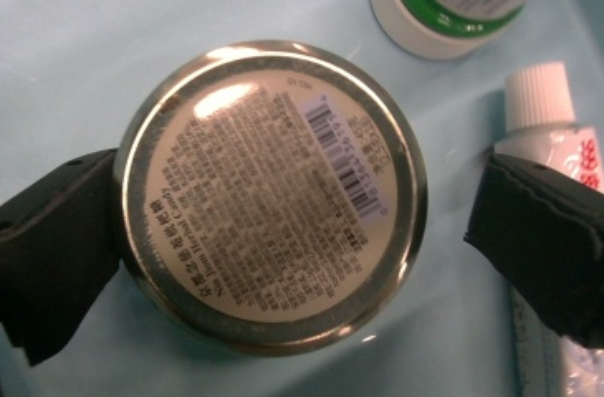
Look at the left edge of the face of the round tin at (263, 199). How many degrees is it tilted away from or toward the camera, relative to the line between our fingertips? toward the camera by 5 degrees
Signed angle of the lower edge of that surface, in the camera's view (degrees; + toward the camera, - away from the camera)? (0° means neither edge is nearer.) 0
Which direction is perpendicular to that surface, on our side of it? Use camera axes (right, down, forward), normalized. x=0.17, y=0.00, z=-0.99
